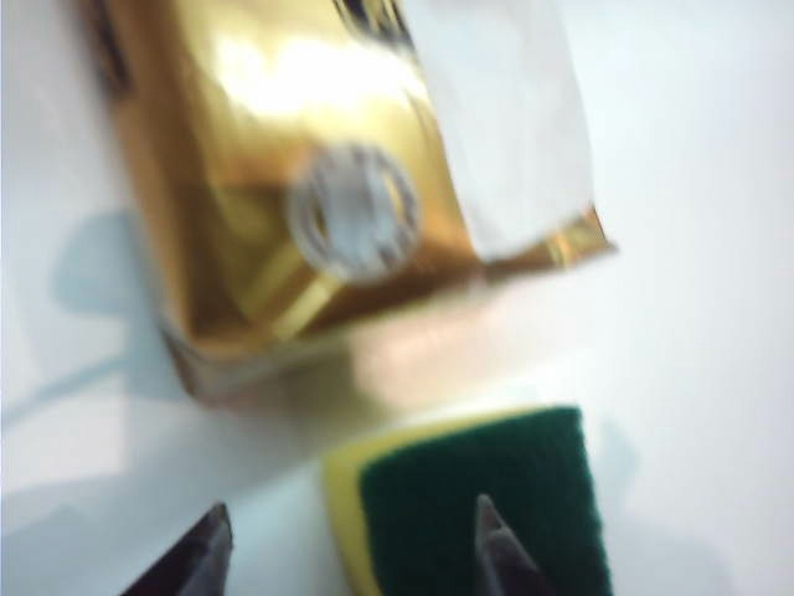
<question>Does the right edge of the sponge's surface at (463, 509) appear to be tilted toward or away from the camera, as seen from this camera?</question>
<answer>Away</answer>
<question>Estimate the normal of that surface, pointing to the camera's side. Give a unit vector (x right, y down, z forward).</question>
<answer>x=0.48, y=-0.16, z=-0.86</answer>
